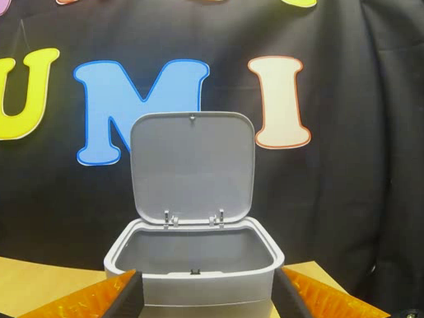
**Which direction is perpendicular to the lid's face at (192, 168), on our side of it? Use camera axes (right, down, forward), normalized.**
x=0.15, y=0.25, z=-0.96

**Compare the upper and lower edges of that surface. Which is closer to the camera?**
the upper edge

